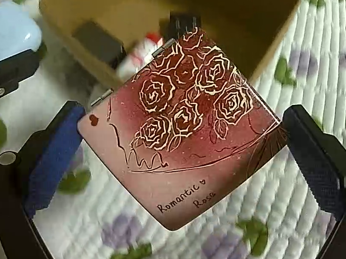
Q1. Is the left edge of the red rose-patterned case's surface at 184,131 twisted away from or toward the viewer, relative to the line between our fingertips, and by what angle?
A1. 1 degree toward

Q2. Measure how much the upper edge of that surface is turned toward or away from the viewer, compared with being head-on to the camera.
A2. 5 degrees toward

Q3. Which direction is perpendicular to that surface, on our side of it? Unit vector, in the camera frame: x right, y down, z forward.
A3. (-0.03, 0.08, -1.00)

